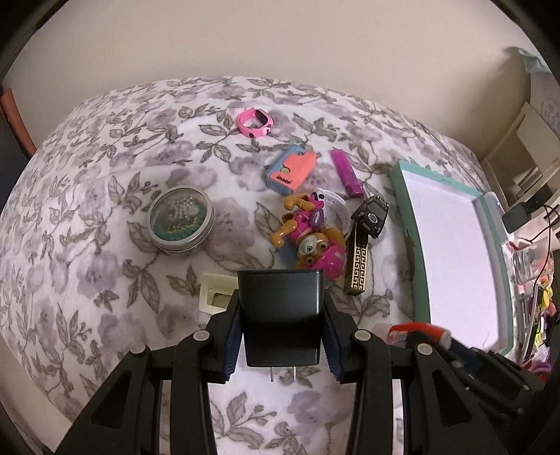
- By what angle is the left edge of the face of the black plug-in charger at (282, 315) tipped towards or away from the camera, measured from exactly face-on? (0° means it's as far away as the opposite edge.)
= 0°
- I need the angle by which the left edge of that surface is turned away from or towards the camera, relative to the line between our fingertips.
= away from the camera by 2°
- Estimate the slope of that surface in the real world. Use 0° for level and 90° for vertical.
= 22°
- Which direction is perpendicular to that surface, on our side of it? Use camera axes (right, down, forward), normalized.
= (-0.02, -0.12, -0.99)
